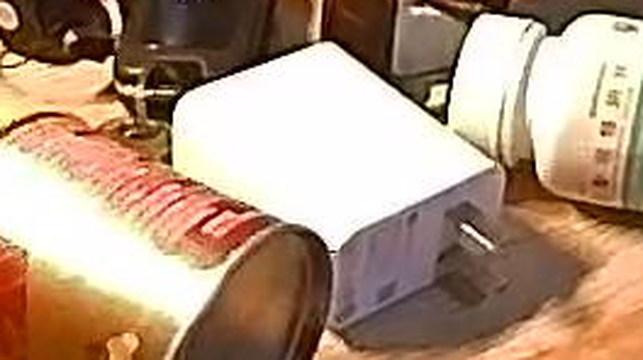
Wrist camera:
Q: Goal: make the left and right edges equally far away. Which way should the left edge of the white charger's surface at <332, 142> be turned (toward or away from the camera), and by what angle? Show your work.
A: Normal (right, down, forward): (0.01, -0.76, -0.65)
Result: Turn it 1° away from the camera.
